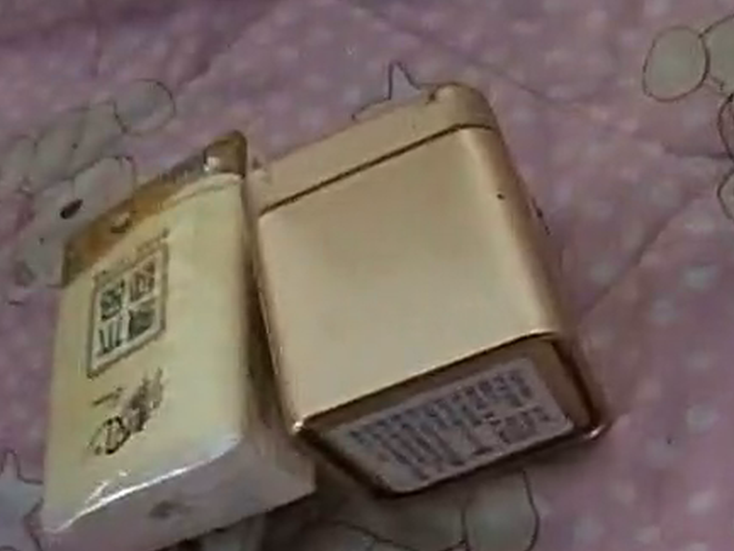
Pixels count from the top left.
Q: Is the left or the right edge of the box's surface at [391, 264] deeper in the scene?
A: Left
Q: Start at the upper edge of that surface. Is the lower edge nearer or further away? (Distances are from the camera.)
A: Nearer
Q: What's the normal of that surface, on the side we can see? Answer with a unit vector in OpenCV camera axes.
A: (-0.37, -0.44, -0.82)
